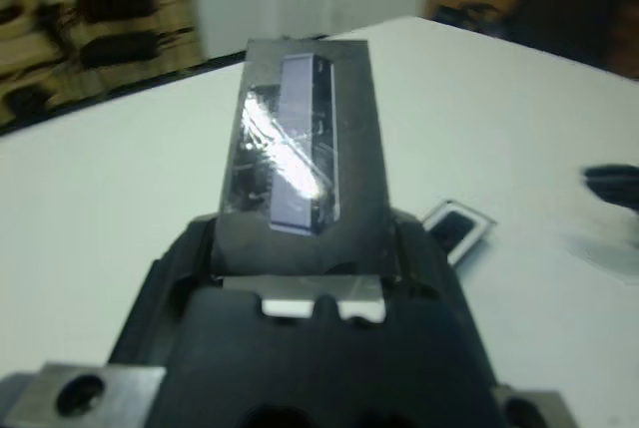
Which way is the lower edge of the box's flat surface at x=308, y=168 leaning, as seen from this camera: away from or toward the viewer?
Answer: Toward
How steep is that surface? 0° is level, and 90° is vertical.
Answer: 17 degrees
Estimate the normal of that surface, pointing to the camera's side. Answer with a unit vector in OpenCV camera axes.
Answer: x=0.02, y=-0.49, z=-0.87
